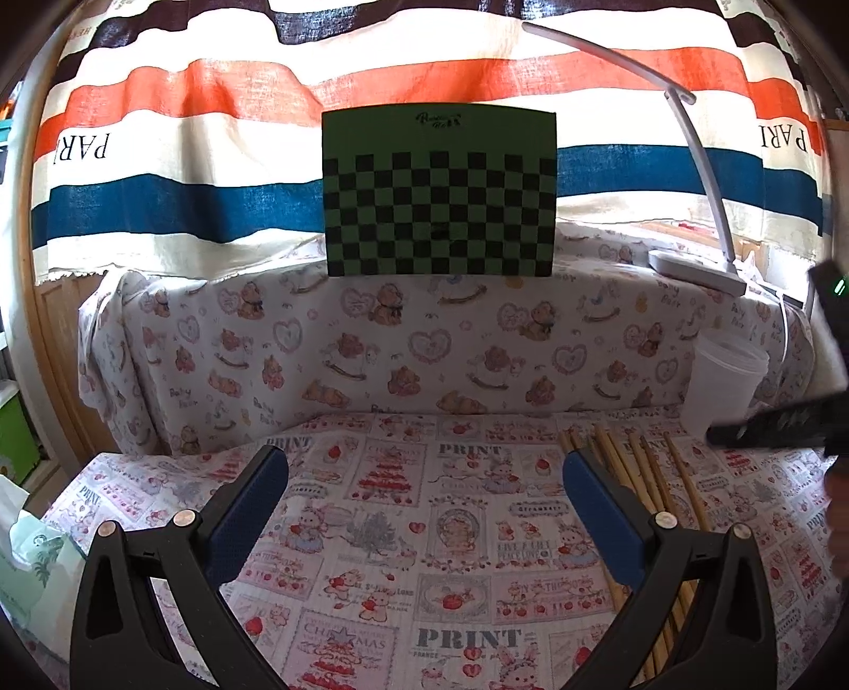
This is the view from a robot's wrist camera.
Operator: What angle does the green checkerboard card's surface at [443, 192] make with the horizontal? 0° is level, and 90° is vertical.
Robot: 86°
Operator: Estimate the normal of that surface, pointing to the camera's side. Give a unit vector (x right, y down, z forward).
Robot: [-0.03, 0.43, -0.90]
